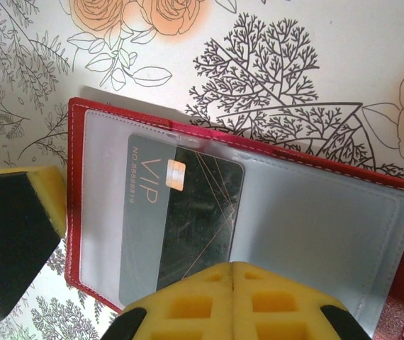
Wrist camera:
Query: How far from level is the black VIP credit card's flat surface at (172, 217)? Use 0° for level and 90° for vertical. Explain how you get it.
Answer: Normal (right, down, forward): [-0.51, 0.17, -0.84]
Up: [-0.51, 0.17, -0.84]
Result: 0°
